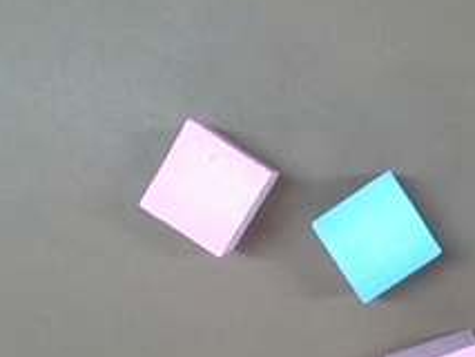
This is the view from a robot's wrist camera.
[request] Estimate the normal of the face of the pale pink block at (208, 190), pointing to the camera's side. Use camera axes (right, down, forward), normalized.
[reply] (-0.15, -0.01, -0.99)
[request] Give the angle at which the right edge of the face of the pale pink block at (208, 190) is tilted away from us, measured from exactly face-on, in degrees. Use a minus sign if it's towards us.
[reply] -10
